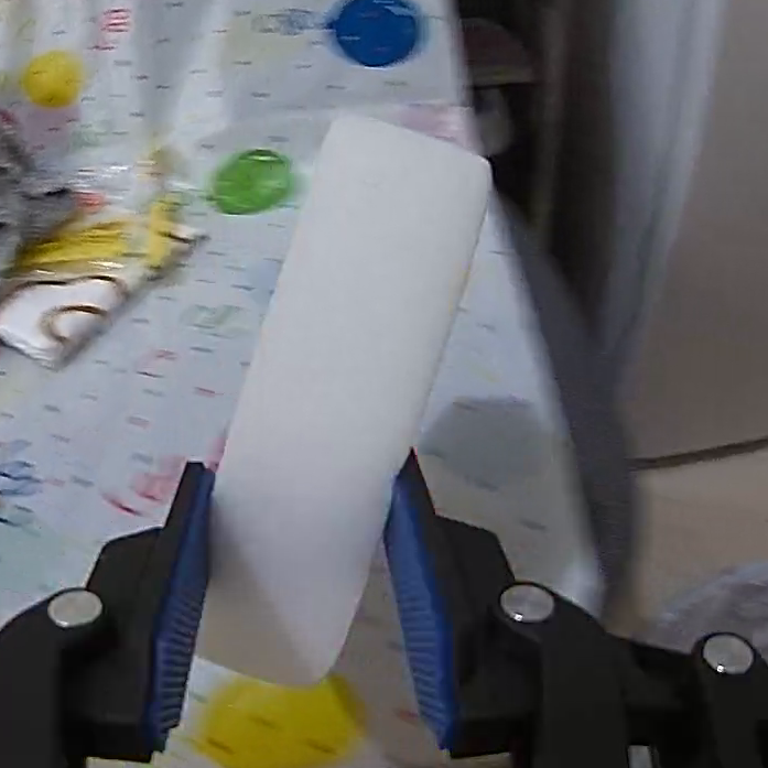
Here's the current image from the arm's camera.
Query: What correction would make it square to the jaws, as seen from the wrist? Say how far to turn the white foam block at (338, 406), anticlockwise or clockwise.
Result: Turn it 17° anticlockwise
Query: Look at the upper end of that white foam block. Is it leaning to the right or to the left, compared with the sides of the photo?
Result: Right
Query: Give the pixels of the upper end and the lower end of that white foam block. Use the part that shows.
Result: (417, 132) and (251, 675)
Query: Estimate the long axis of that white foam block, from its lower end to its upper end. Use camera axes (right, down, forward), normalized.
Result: [0.29, -0.96, -0.06]
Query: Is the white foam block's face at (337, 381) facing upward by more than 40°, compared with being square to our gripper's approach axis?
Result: No
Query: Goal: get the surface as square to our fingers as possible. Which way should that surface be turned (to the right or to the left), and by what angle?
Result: Turn it 8° right
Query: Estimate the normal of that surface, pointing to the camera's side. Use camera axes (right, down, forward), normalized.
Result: [0.01, 0.07, -1.00]
